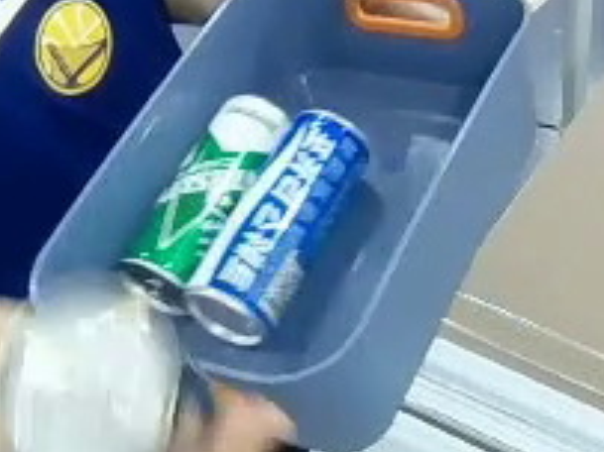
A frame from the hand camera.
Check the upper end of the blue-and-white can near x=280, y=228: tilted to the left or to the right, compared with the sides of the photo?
Right.

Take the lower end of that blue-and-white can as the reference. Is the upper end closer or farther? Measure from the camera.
Farther.

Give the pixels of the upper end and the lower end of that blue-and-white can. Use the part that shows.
x=346, y=120 and x=216, y=336

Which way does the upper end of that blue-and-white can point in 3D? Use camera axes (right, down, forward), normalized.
[0.46, -0.79, 0.41]

